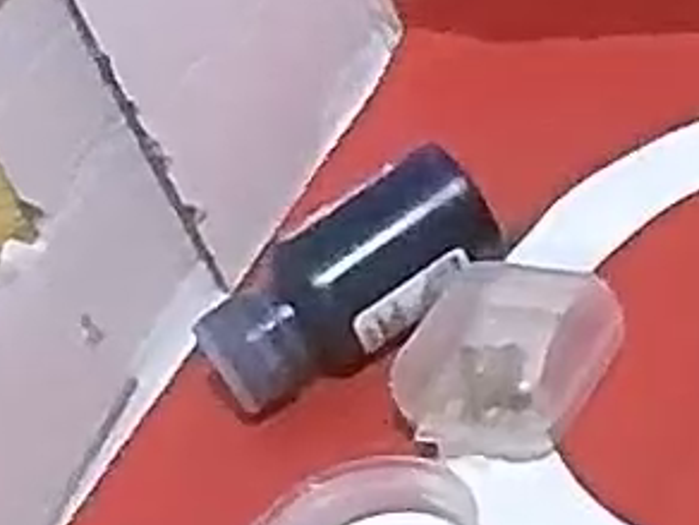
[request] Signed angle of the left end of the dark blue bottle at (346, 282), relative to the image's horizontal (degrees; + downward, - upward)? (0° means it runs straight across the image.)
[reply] 39
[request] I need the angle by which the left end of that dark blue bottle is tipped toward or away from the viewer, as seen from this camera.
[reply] 1 deg away
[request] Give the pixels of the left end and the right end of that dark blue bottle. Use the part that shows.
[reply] (220, 385) and (474, 182)
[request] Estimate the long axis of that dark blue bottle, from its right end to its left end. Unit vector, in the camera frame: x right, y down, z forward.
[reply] (-0.79, 0.62, 0.01)
